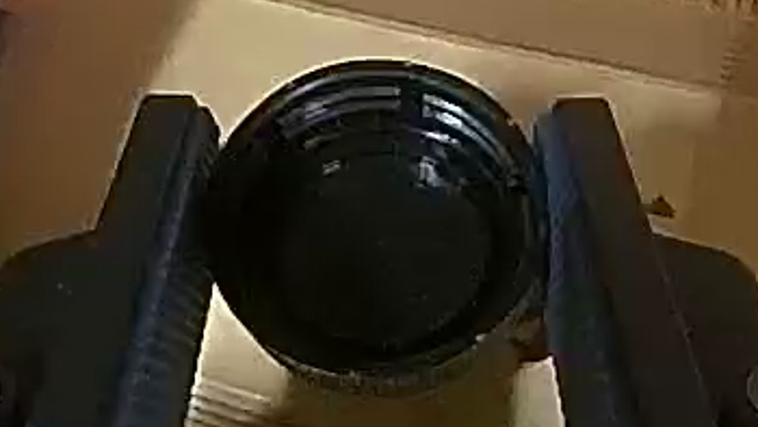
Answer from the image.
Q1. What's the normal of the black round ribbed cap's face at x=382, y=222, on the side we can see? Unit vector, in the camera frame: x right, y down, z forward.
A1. [-0.12, 0.05, -0.99]

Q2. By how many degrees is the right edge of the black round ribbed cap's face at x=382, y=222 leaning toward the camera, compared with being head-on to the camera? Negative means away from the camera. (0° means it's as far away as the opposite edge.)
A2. 7

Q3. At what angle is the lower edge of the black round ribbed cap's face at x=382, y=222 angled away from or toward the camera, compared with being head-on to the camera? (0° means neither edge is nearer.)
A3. 3° away

